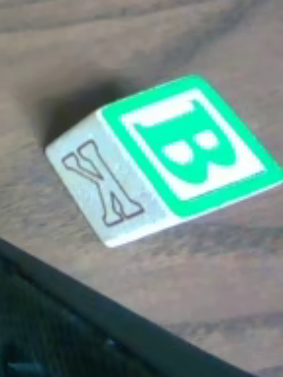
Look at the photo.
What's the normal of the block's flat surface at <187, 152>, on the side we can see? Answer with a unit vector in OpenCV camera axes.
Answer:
(0.46, -0.27, -0.84)
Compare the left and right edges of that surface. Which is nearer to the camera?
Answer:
Left
